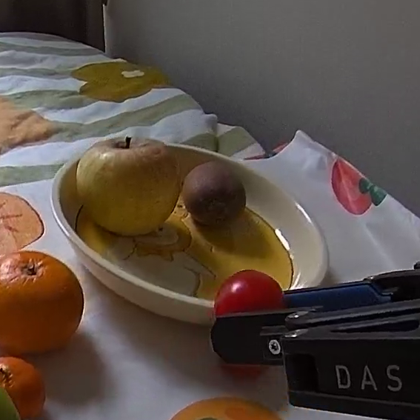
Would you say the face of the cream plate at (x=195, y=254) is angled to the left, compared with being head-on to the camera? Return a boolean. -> False
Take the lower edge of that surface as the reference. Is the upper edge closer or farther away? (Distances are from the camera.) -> Farther away
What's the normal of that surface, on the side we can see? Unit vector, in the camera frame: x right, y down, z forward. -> [0.23, -0.83, -0.51]
